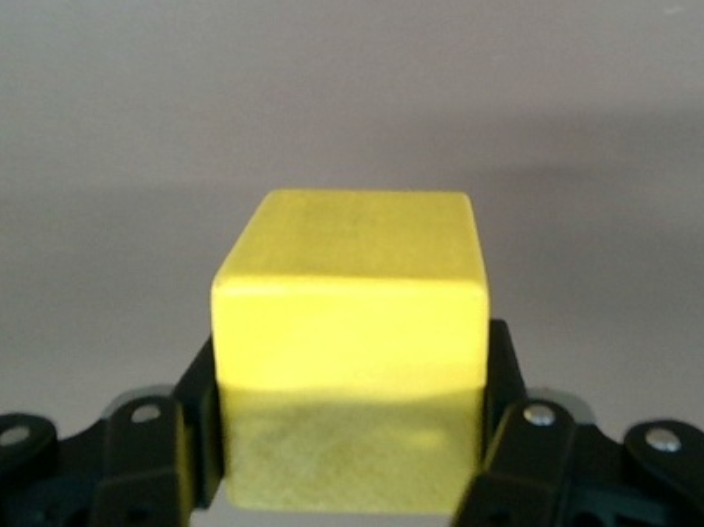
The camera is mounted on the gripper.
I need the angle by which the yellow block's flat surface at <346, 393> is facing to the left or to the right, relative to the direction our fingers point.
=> Left by 4 degrees.
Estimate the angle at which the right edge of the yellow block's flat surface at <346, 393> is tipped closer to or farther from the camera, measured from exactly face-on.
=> Closer by 10 degrees.
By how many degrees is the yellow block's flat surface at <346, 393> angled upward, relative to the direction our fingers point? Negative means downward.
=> -4
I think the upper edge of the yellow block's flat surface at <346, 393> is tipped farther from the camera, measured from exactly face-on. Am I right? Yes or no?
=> No.
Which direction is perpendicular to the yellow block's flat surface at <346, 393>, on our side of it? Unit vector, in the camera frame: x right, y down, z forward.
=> (-0.14, 0.40, -0.91)
